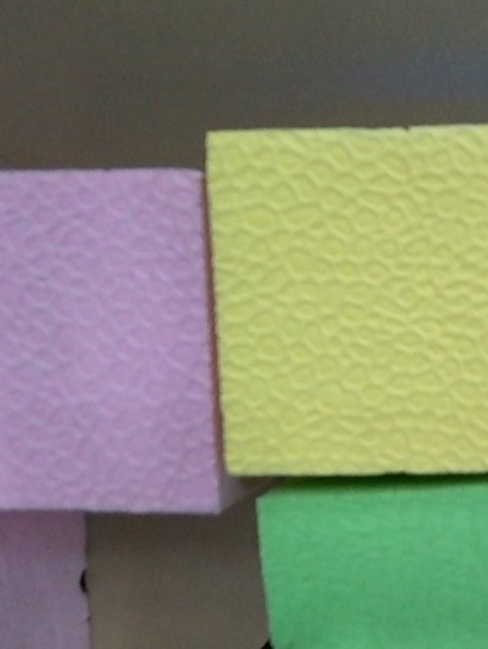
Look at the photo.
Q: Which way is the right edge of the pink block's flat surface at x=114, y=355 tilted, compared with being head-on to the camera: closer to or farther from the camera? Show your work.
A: Normal (right, down, forward): x=-0.41, y=-0.01, z=-0.91
Result: Closer to the camera.
